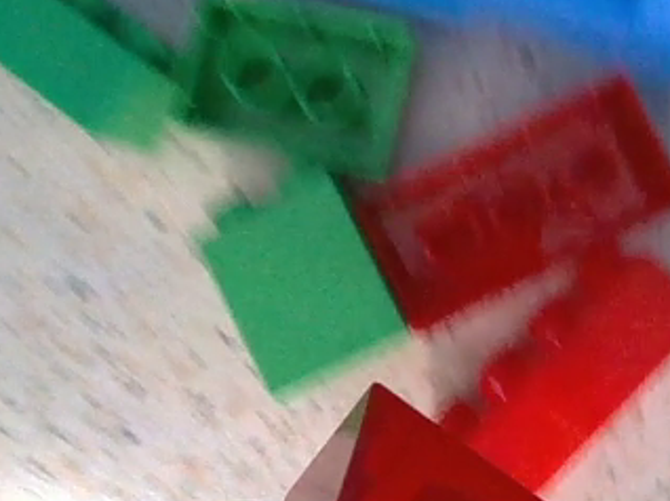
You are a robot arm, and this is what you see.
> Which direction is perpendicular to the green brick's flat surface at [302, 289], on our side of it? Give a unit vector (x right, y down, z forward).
x=-0.17, y=0.01, z=-0.99
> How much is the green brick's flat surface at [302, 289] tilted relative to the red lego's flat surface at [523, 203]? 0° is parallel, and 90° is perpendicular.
3°
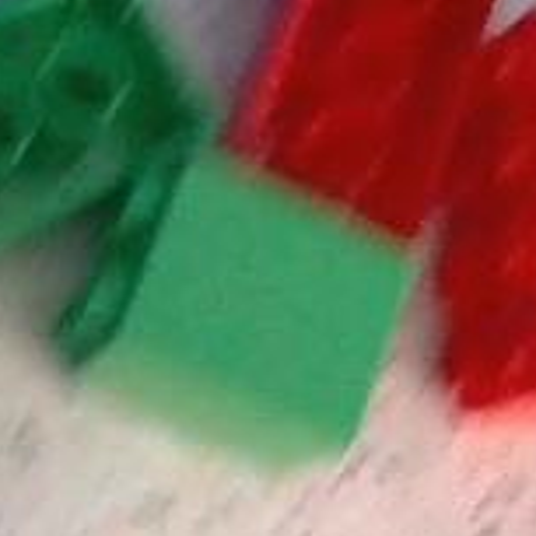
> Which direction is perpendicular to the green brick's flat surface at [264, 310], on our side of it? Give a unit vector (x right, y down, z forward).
x=0.35, y=-0.25, z=-0.90
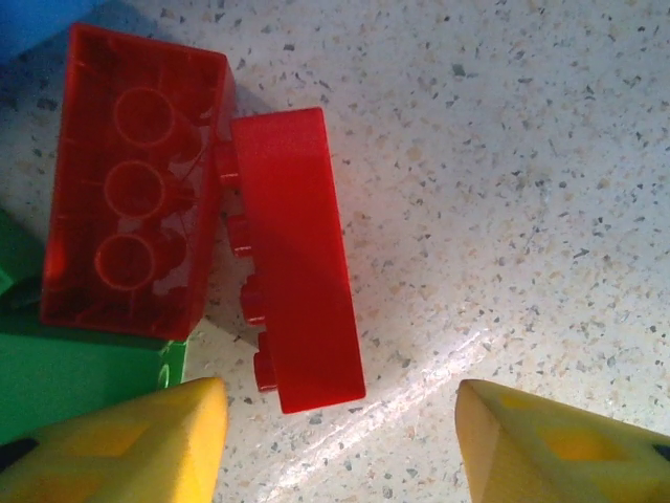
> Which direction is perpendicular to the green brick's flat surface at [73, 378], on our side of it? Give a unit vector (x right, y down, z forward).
x=0.14, y=0.08, z=-0.99
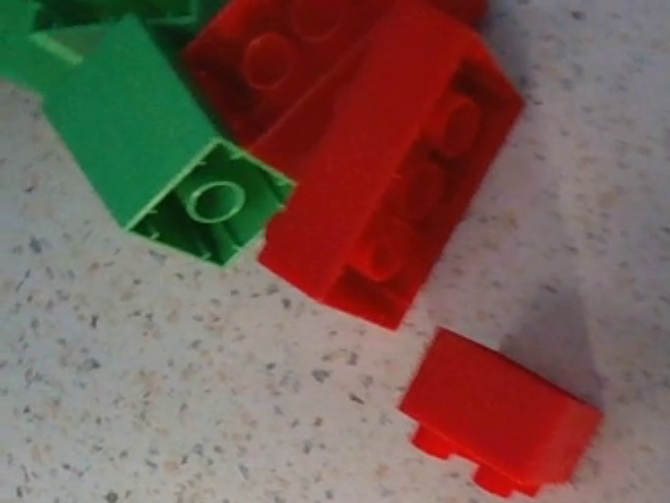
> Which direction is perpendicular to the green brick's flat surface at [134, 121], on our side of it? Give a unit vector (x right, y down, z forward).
x=-0.54, y=-0.27, z=-0.80
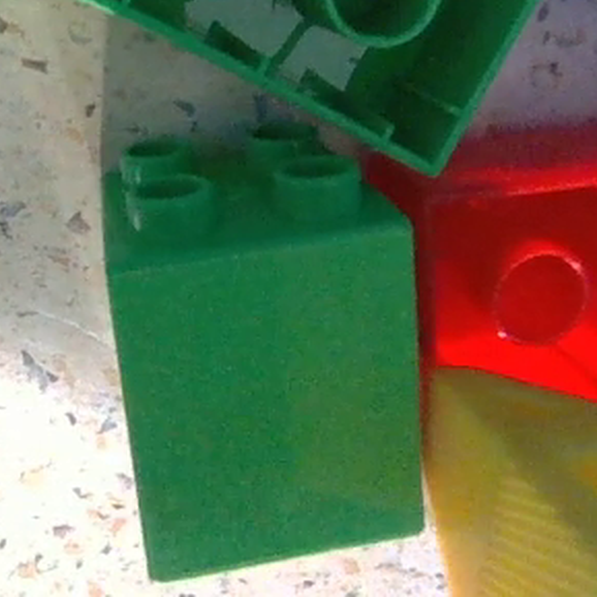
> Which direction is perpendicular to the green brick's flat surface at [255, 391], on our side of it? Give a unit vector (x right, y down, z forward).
x=0.24, y=0.41, z=-0.88
